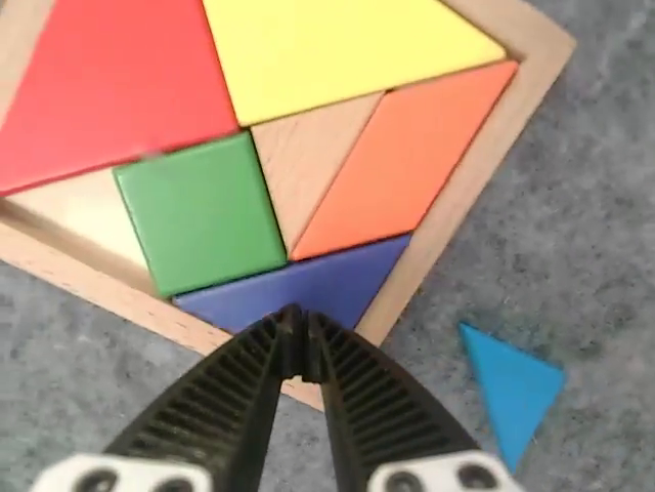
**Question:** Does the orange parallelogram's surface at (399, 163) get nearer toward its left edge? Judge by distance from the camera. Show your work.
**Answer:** Normal (right, down, forward): (0.07, 0.23, -0.97)
Result: yes

